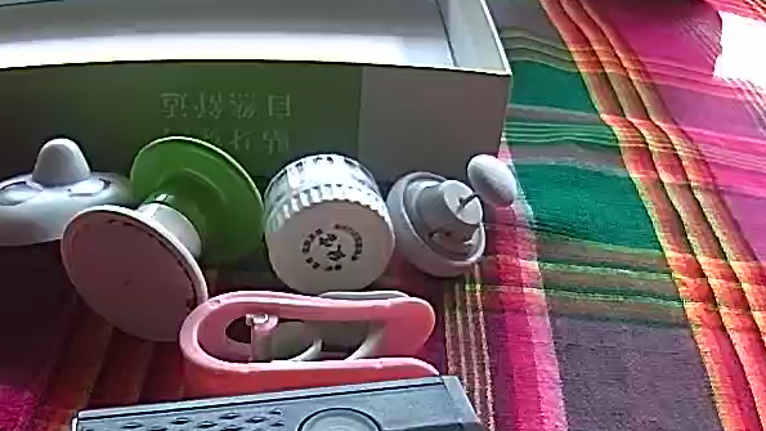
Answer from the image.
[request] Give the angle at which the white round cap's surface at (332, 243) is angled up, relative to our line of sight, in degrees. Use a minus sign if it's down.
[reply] -35
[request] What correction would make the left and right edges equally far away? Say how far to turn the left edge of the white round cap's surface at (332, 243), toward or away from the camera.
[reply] turn it away from the camera by 11 degrees
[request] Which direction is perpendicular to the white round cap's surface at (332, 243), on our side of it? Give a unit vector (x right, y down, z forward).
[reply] [0.20, 0.54, -0.82]
